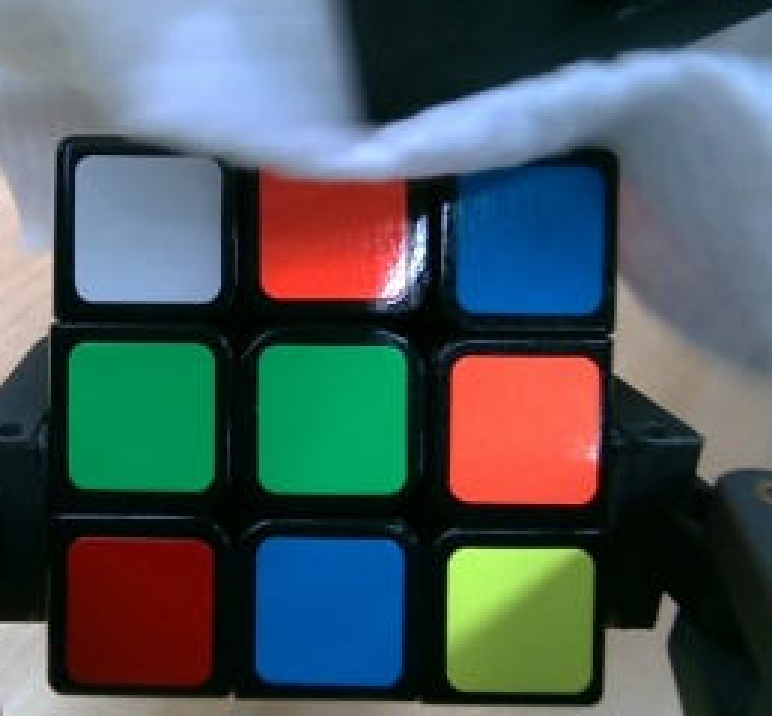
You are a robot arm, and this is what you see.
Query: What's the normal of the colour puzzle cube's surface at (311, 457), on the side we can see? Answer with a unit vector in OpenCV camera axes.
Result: (0.18, 0.00, -0.98)
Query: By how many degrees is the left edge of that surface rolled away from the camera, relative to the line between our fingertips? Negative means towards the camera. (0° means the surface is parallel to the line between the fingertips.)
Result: 3
